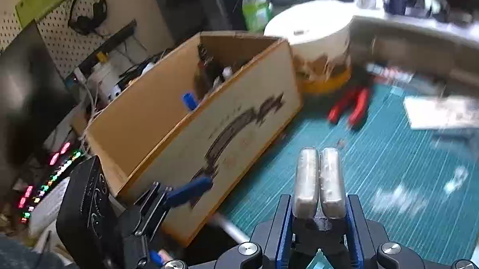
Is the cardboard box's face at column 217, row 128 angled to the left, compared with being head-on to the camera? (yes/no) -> No
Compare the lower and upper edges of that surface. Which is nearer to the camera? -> Upper
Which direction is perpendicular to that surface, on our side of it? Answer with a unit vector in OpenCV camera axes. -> (0.68, 0.28, -0.68)
